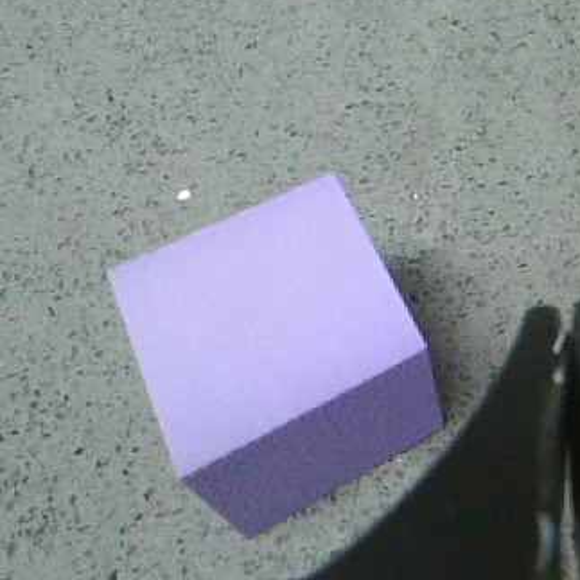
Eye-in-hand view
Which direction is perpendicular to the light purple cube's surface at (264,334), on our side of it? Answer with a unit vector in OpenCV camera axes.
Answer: x=-0.21, y=-0.43, z=-0.88
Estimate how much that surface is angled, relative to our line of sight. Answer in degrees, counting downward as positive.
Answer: -24
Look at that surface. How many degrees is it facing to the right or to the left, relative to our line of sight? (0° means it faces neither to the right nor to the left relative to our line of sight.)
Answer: left by 14°
